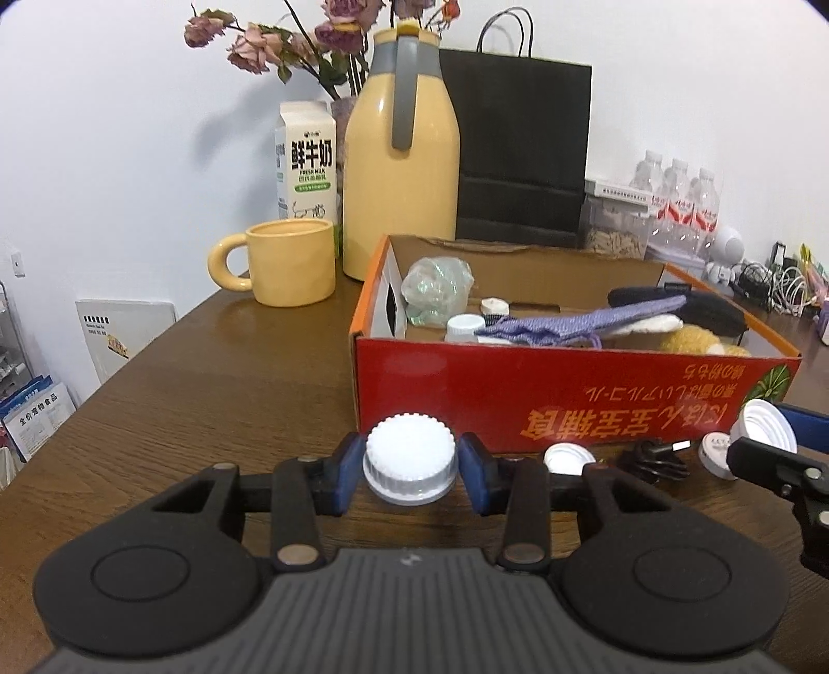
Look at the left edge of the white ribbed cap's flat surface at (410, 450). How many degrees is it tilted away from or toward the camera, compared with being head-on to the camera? 1 deg away
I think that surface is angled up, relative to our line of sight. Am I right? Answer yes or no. yes
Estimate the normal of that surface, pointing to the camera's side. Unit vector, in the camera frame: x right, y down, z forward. [-0.01, -0.80, -0.60]
